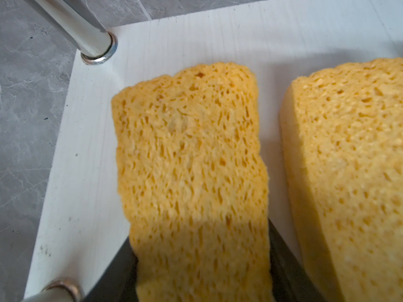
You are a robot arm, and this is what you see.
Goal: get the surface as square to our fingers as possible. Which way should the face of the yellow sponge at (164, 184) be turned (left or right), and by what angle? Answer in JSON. {"turn": "right", "degrees": 3}
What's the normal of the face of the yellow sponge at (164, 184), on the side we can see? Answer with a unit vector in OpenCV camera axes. [-0.07, -0.02, -1.00]
